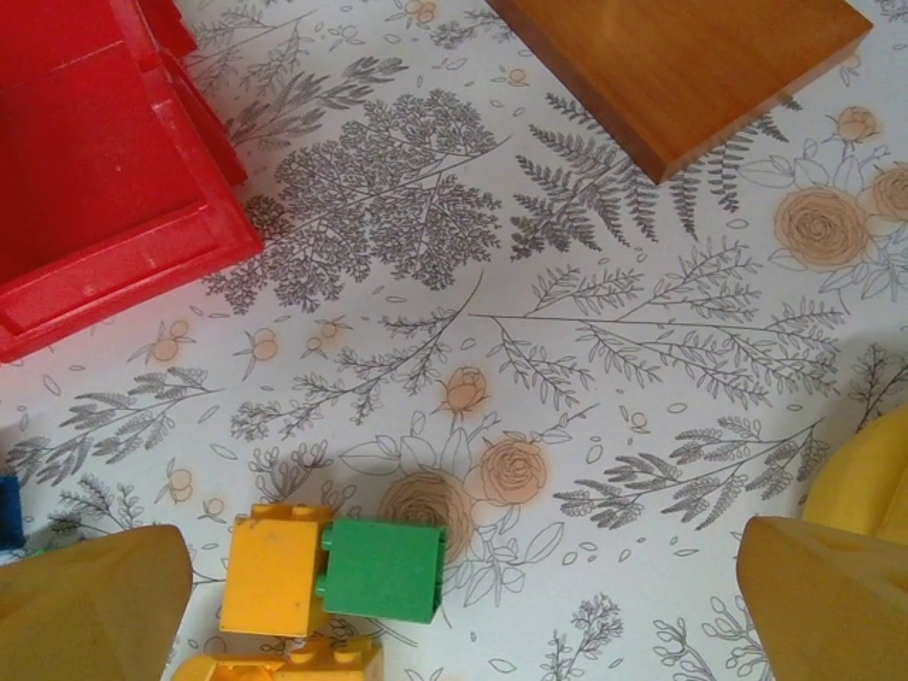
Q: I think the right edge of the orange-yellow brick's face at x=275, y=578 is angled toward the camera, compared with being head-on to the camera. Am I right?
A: Yes
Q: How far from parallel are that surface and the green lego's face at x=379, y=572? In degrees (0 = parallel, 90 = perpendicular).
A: 1 deg
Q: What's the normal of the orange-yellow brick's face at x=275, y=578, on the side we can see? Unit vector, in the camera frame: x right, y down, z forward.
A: (-0.07, -0.26, -0.96)
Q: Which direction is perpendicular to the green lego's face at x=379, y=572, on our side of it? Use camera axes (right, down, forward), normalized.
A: (-0.08, -0.25, -0.96)
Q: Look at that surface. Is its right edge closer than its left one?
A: Yes
